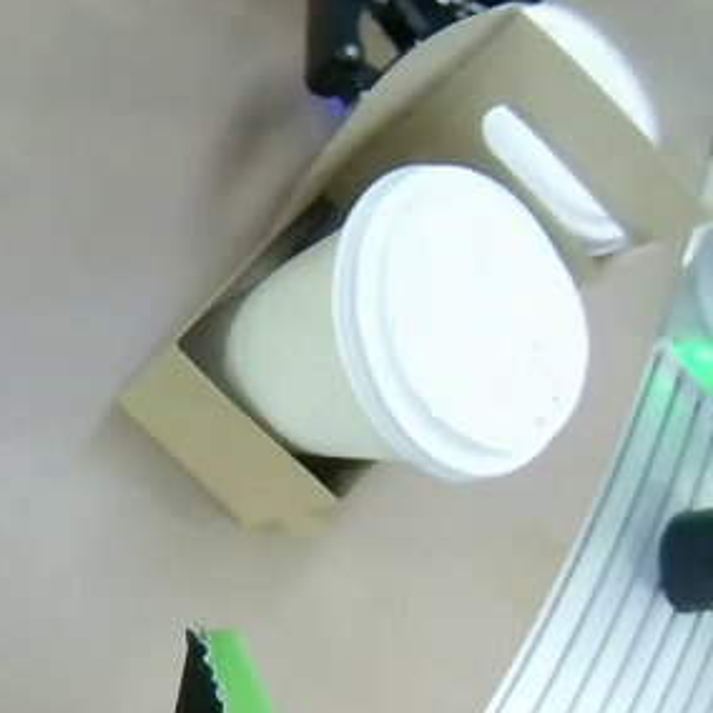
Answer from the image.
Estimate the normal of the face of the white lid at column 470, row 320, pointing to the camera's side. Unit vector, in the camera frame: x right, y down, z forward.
(0.47, -0.20, -0.86)
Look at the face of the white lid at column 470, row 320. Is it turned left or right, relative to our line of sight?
right
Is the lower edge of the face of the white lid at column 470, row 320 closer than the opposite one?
yes
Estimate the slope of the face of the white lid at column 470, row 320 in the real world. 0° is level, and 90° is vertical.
4 degrees
